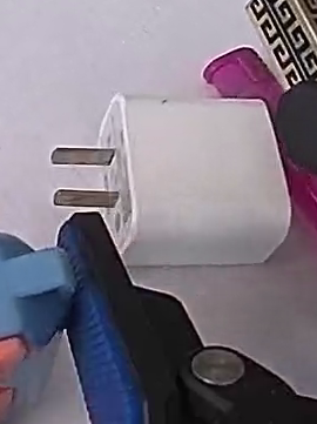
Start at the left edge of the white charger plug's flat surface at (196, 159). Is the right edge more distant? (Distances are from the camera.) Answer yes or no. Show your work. Normal (right, down, forward): [0.29, -0.42, -0.86]
Result: Yes.
